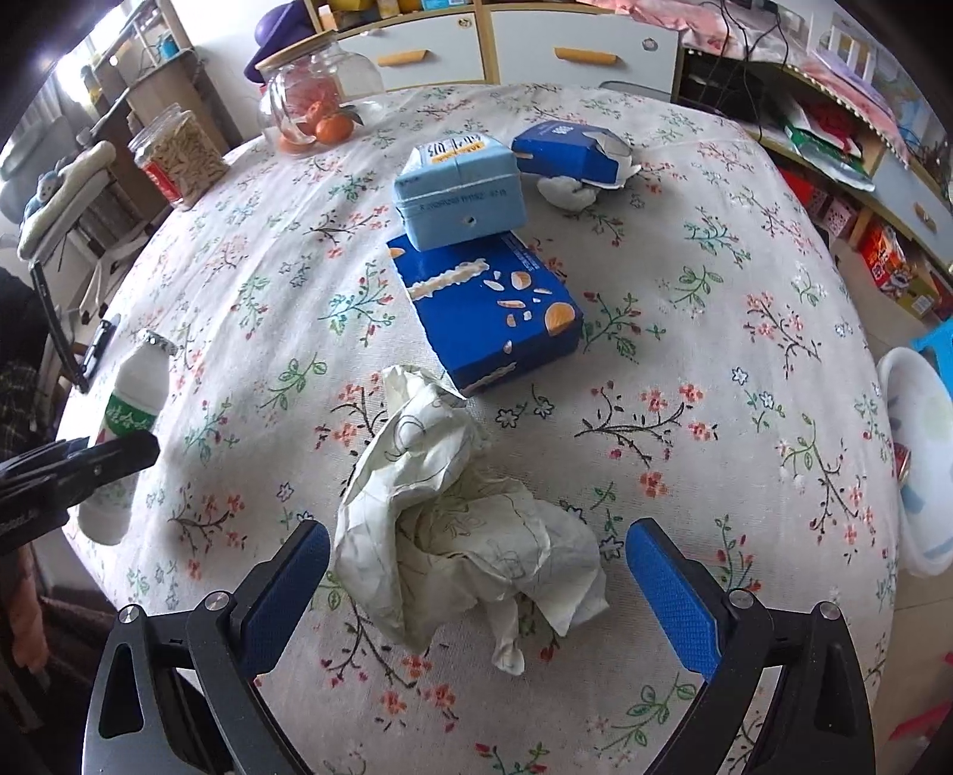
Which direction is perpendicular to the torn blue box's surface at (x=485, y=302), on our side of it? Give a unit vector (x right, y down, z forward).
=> x=-0.10, y=-0.45, z=-0.89
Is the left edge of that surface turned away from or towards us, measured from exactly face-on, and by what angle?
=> away from us by 6°
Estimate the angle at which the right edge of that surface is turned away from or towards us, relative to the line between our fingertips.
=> towards us by 5°
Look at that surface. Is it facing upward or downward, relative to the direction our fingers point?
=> upward
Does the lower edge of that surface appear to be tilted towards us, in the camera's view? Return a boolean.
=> true
